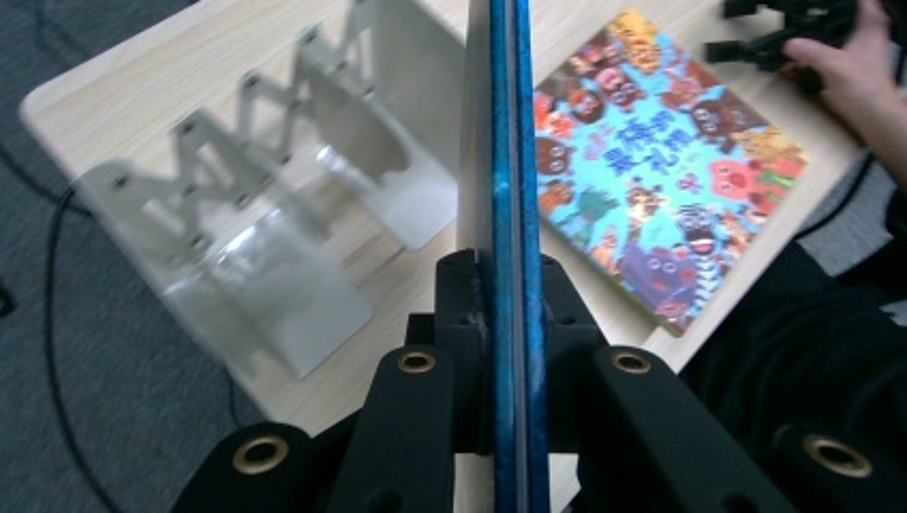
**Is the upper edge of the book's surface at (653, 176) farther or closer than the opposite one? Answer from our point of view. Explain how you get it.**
Normal (right, down, forward): [0.14, -0.28, -0.95]
Result: farther

